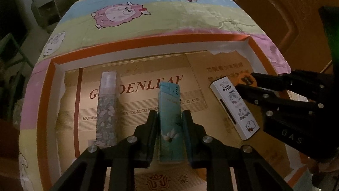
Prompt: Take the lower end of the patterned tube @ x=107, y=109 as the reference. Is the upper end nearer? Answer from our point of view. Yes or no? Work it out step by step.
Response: Ends: upper x=111, y=70; lower x=107, y=148
Axis, lower to upper (right, down, forward): (-0.15, -0.87, 0.46)
Result: No.

